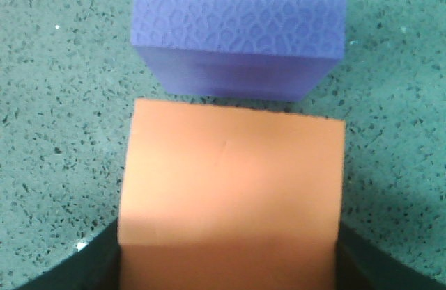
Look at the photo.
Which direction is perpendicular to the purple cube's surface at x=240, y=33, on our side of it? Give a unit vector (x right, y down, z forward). x=-0.03, y=-0.06, z=-1.00
